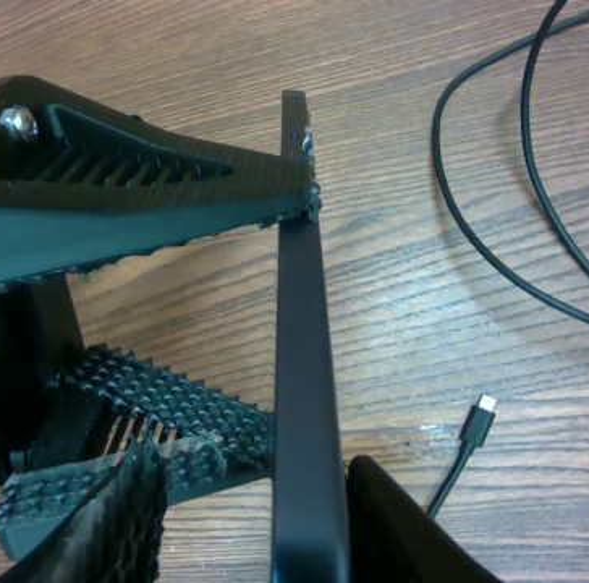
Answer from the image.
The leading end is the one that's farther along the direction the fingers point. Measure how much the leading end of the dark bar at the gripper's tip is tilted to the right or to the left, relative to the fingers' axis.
0°
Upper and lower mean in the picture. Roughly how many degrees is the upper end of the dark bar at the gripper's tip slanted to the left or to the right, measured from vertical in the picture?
3° left
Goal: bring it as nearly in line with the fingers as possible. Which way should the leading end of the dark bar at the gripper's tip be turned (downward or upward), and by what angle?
turn it 22° down
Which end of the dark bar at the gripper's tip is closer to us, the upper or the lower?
lower
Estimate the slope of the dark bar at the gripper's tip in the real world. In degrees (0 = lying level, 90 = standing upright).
28°
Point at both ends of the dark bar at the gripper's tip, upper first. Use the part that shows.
x=297, y=218 and x=315, y=580
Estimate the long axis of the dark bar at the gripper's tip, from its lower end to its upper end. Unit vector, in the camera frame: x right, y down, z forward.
x=-0.03, y=-0.73, z=0.68
